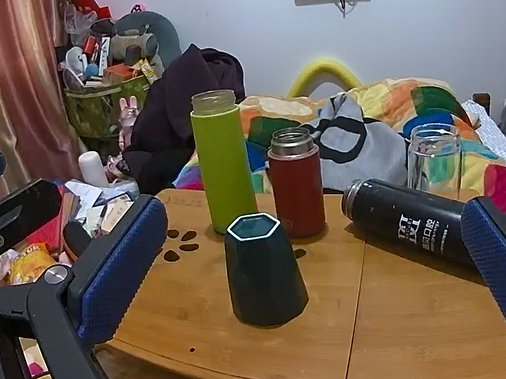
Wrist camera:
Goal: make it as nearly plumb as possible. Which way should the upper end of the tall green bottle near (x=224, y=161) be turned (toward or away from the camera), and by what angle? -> turn it toward the camera by 2 deg
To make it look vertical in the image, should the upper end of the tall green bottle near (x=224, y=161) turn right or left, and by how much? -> turn it right by 11 deg
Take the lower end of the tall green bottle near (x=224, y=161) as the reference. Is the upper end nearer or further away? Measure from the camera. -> nearer
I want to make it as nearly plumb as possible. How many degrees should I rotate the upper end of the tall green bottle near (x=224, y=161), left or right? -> 0 deg
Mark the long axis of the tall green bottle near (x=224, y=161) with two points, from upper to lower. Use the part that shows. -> (x=212, y=90) and (x=238, y=230)
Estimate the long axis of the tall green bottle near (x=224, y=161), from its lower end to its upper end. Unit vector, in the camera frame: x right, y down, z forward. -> x=-0.15, y=-0.89, z=-0.43
